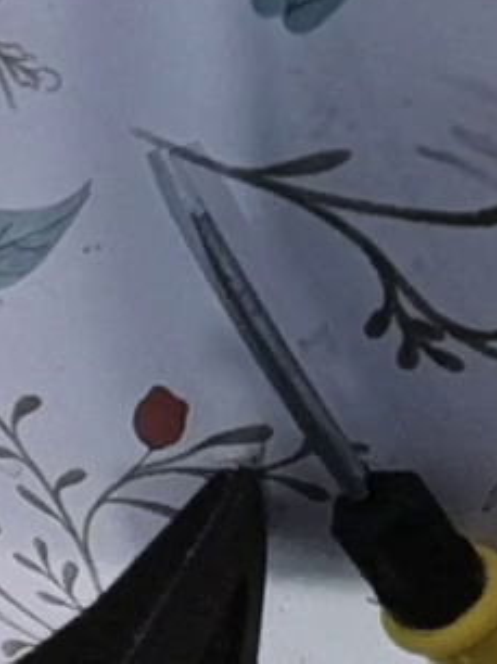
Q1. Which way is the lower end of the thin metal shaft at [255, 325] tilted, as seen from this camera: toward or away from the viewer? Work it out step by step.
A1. Ends: lower [363, 496]; upper [158, 148]
Axis, upper to lower (right, down, forward): (0.48, 0.82, 0.32)
Result: Away

